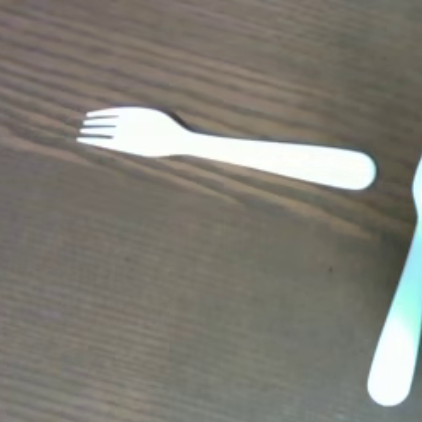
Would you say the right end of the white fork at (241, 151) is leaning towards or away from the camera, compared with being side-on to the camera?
towards
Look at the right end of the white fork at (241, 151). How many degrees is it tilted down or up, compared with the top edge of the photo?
10° down
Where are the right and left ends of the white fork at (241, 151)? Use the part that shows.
(375, 175) and (77, 121)
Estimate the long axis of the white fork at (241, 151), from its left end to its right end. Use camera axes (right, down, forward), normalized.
[0.91, 0.14, -0.39]
